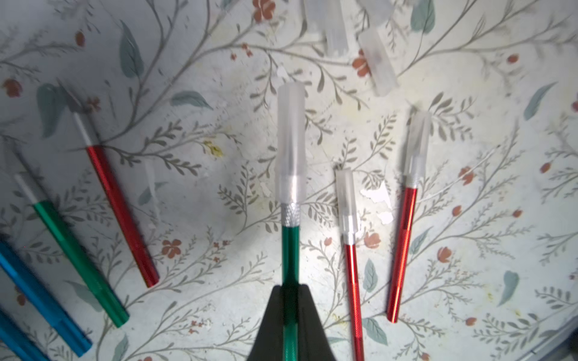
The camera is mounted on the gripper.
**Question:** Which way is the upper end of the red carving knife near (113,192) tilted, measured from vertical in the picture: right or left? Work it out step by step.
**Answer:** Ends: upper (64,81); lower (154,284)
Result: left

